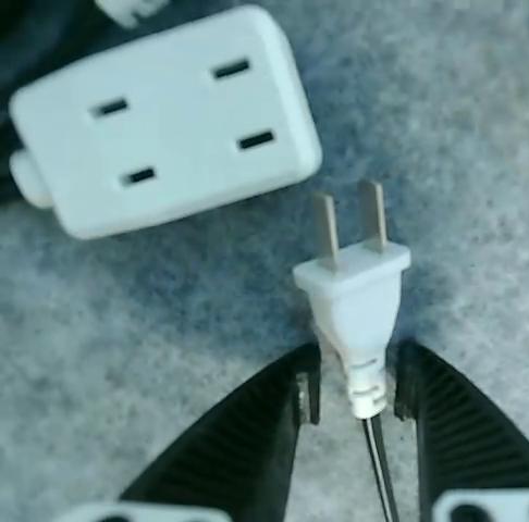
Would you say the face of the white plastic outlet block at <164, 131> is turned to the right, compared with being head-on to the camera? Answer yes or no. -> No.
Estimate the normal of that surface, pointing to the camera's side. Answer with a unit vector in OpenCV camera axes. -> x=-0.14, y=0.24, z=-0.96
